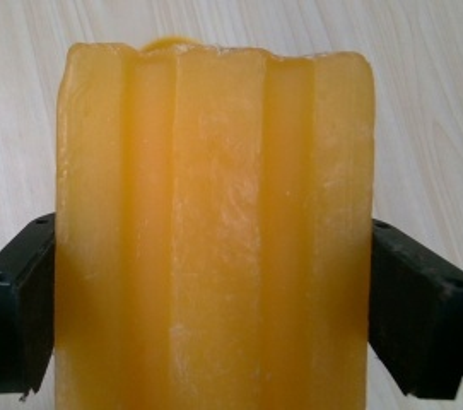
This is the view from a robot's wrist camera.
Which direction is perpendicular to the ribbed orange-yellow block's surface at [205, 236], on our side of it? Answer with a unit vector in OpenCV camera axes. (0.14, 0.00, -0.99)
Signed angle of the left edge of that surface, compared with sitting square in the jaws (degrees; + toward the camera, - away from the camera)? -2
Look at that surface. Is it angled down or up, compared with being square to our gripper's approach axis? Up.
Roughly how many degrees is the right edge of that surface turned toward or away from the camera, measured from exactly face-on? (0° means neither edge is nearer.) 4° away from the camera.
